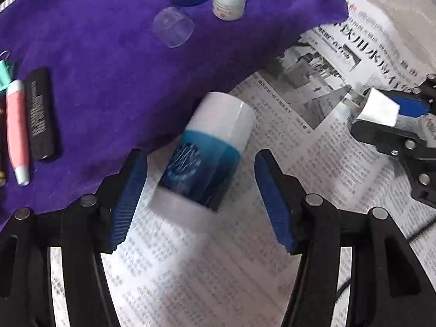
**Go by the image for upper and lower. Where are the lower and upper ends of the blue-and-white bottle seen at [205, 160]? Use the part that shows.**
[174, 222] and [235, 97]

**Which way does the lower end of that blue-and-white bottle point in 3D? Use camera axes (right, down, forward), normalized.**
x=-0.42, y=0.90, z=-0.15

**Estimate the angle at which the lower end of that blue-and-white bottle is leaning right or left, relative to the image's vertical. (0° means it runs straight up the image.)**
26 degrees left

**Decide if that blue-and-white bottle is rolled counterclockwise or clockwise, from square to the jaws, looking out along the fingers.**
clockwise

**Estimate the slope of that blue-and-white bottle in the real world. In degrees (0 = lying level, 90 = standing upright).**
2 degrees

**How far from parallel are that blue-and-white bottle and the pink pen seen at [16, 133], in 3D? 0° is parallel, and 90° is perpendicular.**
50 degrees

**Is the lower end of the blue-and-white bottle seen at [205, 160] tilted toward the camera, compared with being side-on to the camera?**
yes

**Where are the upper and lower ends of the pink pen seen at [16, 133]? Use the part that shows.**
[15, 79] and [24, 185]

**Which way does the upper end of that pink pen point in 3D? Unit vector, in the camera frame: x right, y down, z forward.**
x=-0.42, y=-0.90, z=0.11

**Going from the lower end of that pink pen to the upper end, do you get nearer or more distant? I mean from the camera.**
more distant

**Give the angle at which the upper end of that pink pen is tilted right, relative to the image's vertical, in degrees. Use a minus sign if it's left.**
-5

